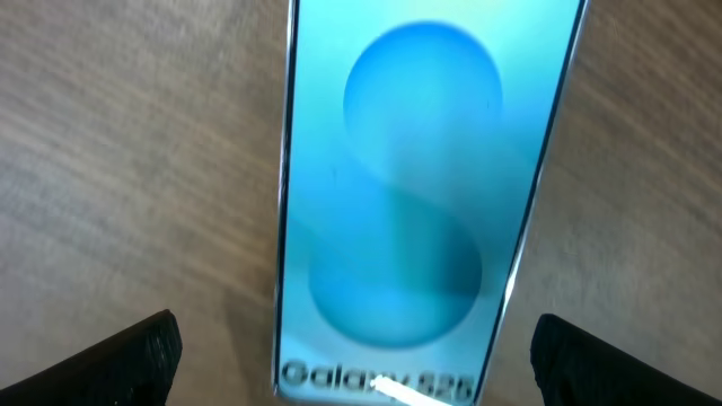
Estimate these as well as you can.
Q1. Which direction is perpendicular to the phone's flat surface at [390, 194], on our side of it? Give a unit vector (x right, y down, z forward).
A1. [0.00, 0.29, -0.96]

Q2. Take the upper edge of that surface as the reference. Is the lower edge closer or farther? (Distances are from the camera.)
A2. Farther.

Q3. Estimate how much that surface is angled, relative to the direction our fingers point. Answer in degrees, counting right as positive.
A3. 0

